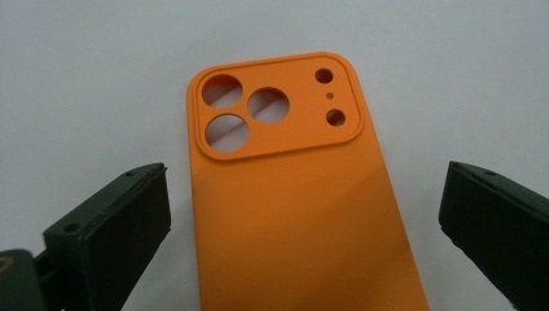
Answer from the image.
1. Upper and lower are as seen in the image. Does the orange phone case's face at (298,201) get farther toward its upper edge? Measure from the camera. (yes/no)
yes
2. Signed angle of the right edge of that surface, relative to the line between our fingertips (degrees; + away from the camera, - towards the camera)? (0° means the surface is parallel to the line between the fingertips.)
1
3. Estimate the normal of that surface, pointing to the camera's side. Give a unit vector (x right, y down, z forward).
x=0.01, y=-0.31, z=-0.95
